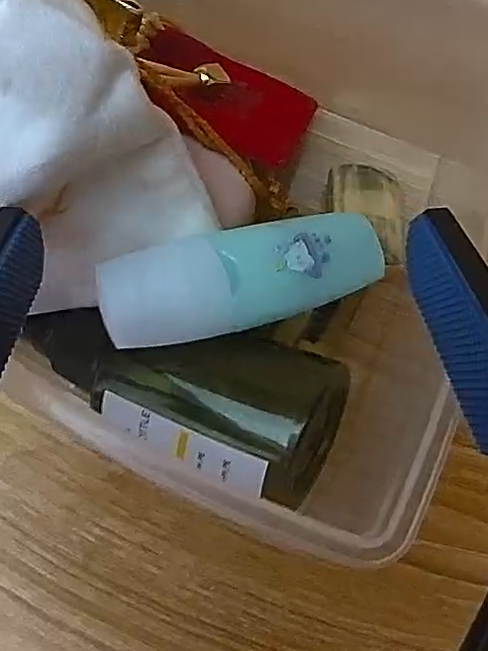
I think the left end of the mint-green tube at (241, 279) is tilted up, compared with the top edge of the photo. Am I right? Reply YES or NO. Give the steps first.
Ends: left (99, 310); right (380, 241)
Result: NO
